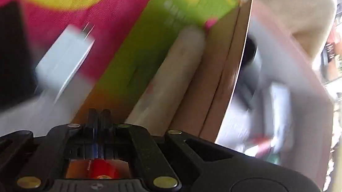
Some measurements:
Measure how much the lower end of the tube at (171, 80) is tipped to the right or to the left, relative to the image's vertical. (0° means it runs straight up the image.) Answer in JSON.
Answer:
{"direction": "left", "degrees": 27}
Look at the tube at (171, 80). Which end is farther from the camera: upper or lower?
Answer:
upper
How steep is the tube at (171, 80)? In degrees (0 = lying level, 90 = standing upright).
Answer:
0°
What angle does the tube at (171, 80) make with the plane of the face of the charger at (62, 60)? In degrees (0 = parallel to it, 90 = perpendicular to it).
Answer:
1°
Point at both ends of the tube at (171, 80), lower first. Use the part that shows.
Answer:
(143, 133) and (196, 27)
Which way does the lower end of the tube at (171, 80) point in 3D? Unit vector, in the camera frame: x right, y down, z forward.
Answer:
(-0.40, 0.79, -0.46)
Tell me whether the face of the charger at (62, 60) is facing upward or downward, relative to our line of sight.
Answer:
up
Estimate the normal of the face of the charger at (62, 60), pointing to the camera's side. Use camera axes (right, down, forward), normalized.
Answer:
(0.53, -0.19, -0.83)
